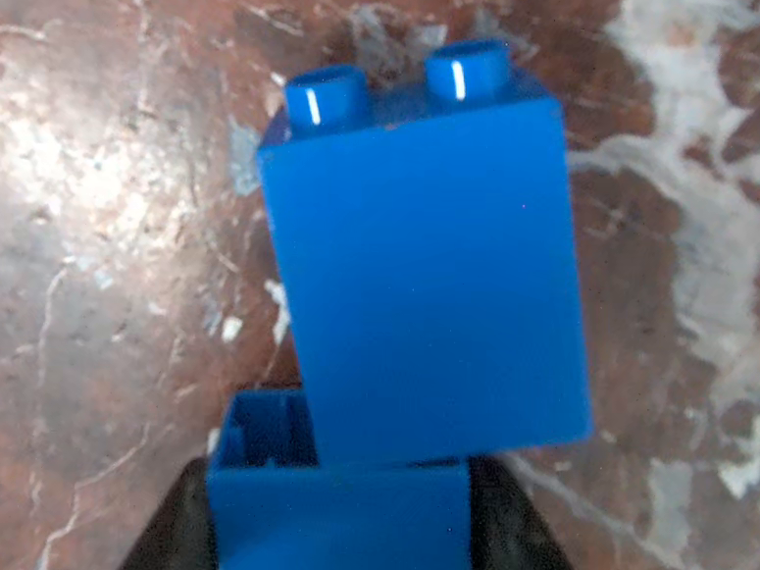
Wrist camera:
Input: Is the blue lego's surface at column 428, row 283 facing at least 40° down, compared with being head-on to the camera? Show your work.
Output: Normal (right, down, forward): x=0.00, y=0.47, z=-0.88
Result: No
